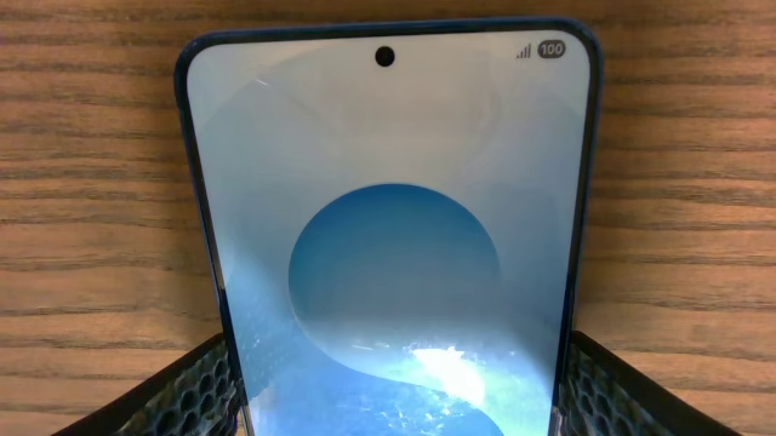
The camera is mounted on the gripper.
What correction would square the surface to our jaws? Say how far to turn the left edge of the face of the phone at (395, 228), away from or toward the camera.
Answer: 0°.
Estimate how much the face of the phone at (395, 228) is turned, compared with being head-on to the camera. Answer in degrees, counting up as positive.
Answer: -20
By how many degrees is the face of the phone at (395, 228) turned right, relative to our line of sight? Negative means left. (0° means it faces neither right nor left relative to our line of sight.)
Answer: 0
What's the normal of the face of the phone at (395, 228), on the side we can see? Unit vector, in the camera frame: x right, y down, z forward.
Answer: x=-0.02, y=0.31, z=-0.95
